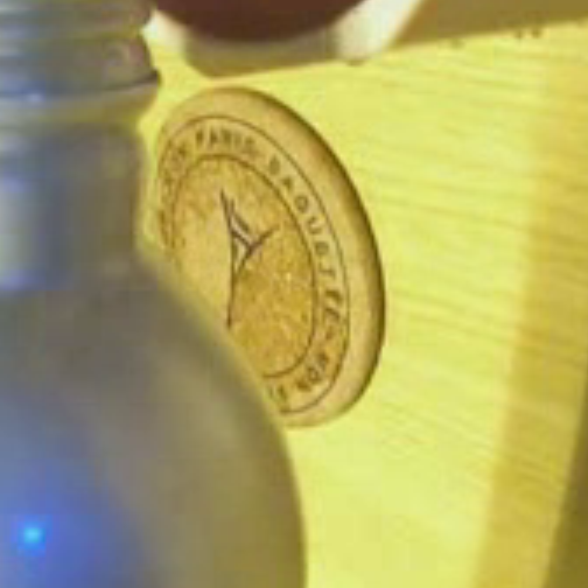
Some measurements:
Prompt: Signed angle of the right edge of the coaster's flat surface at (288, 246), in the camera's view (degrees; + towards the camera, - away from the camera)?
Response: 49

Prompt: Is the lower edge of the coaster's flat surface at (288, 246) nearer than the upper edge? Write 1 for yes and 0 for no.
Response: 0

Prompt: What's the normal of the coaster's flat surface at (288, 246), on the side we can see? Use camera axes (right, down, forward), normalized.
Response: x=-0.72, y=0.31, z=-0.62

